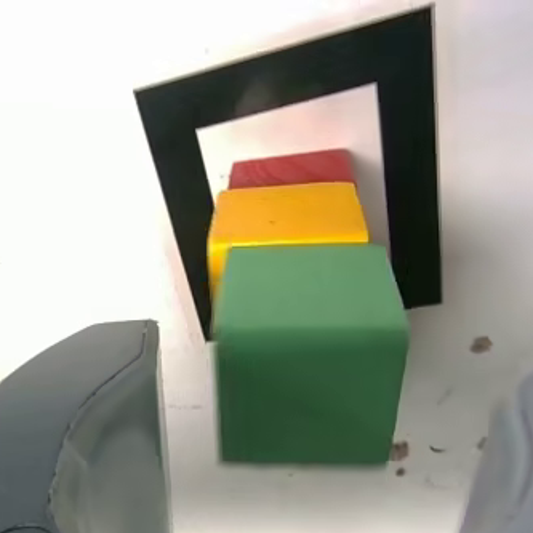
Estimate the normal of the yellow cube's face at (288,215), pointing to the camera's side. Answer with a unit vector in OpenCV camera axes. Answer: (-0.04, -0.89, -0.46)
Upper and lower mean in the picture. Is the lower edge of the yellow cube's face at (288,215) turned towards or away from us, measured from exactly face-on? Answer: towards us
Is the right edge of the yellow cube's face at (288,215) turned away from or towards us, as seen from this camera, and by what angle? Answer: 4 degrees towards us
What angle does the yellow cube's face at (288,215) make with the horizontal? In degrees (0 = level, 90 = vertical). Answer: 89 degrees
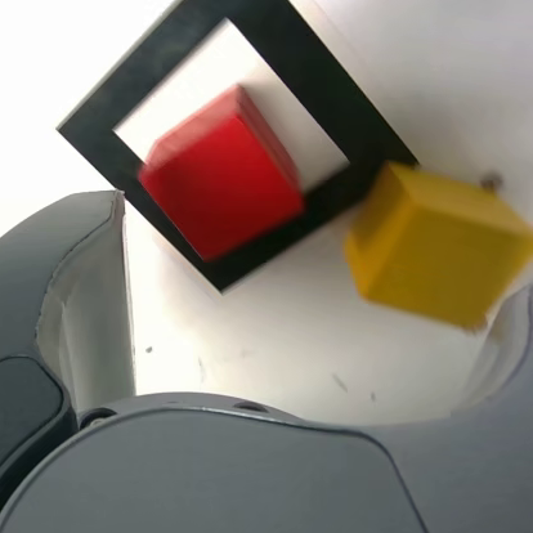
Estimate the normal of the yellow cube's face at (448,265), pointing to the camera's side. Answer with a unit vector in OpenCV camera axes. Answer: (0.02, 0.50, -0.87)
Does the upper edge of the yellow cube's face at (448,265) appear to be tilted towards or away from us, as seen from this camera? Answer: towards us
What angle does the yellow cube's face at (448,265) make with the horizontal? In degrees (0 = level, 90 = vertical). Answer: 2 degrees
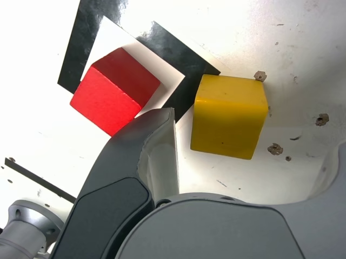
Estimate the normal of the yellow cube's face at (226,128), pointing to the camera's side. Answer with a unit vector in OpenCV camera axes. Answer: (-0.25, 0.55, -0.80)
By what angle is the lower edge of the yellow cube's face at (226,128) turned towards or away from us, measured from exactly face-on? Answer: 33 degrees away from us
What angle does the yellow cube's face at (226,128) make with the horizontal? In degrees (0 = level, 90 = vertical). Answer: 2 degrees
